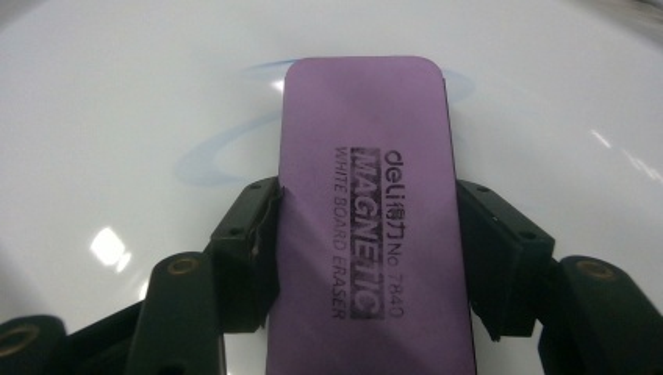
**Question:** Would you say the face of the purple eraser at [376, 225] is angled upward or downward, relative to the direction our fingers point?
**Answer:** Upward.

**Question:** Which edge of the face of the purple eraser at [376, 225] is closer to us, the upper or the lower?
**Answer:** The lower edge.

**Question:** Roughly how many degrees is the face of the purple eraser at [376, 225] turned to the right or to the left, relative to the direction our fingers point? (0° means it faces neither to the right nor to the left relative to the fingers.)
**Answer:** 4° to the left.

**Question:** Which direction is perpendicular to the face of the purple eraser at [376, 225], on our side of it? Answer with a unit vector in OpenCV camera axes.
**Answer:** (-0.05, -0.29, -0.96)

